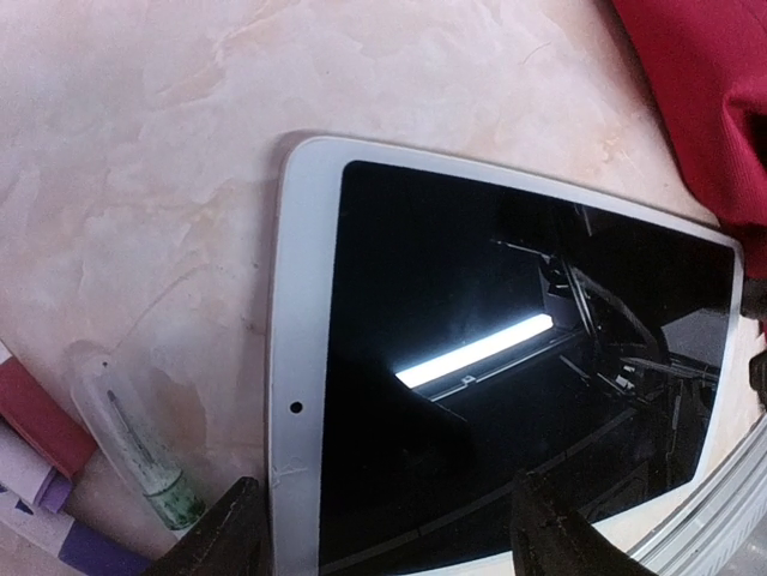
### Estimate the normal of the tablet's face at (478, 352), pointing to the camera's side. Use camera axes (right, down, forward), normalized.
(0.32, 0.09, -0.94)

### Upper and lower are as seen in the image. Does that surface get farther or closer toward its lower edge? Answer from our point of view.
Farther.

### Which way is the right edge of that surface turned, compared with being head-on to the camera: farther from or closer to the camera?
Farther.

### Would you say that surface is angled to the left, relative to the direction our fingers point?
No.

